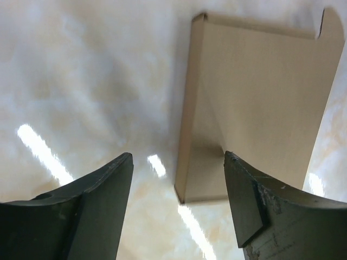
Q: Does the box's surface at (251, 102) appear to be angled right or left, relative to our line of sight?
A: right
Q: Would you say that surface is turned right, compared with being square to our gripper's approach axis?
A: yes
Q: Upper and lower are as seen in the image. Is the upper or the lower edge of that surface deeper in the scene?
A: the lower edge
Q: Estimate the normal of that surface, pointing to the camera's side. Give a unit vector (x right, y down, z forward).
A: [0.22, 0.29, -0.93]
